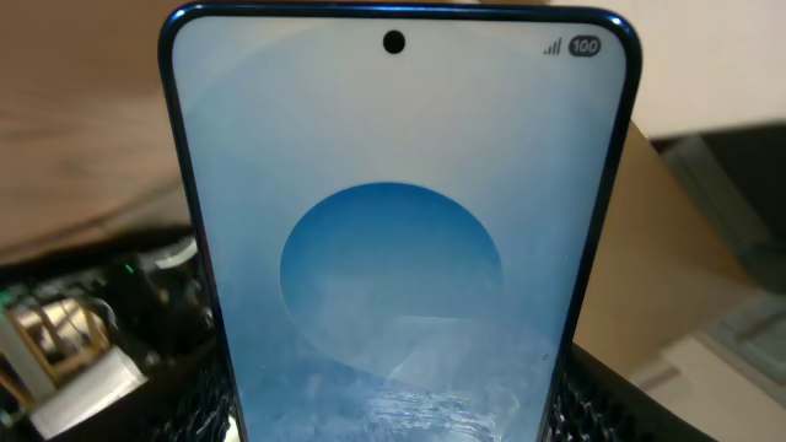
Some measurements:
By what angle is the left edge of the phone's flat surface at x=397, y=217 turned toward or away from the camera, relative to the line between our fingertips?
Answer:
away by 2°
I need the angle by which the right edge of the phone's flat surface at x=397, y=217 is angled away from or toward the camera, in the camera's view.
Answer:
toward by 2°
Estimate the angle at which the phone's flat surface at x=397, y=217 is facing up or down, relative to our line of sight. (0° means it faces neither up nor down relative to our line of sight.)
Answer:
down by 23°
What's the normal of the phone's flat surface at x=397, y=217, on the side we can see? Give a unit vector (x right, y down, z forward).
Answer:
x=-0.04, y=0.39, z=-0.92
